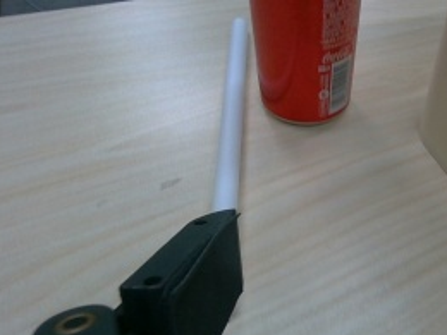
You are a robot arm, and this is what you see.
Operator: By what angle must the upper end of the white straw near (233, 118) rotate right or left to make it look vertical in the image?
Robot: Turn it 5 degrees left.
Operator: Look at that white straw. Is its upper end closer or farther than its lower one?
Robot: Farther.
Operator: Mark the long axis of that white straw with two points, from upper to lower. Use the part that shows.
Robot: (241, 17) and (225, 211)
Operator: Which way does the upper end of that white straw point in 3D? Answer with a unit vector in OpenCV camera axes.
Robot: (0.08, -0.75, 0.66)
